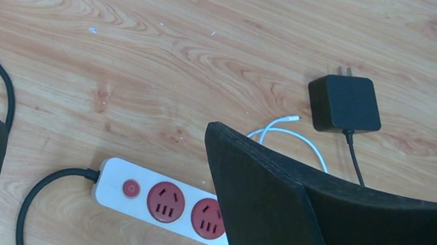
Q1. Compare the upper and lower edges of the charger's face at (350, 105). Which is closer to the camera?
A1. The lower edge

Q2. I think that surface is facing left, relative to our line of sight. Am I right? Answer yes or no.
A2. No

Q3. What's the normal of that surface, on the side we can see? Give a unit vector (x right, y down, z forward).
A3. [0.43, -0.17, -0.89]

